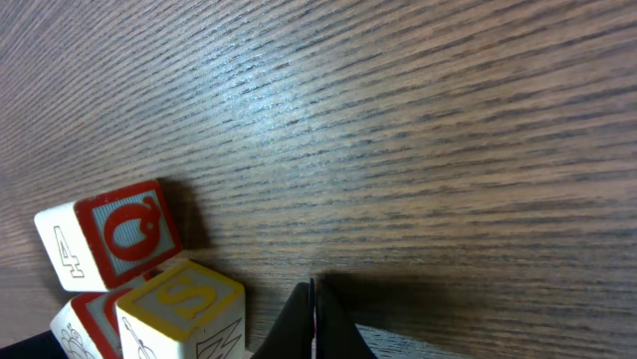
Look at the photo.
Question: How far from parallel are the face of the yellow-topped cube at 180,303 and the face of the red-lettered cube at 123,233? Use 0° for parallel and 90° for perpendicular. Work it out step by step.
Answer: Normal (right, down, forward): [0.12, -0.92, -0.37]
Other normal: [0.85, -0.16, -0.50]
Result: 64 degrees

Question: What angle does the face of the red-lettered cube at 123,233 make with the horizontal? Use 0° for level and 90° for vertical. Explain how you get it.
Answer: Normal (right, down, forward): [0.85, -0.16, -0.50]
Up: [-0.45, 0.27, -0.85]
Result: 90 degrees

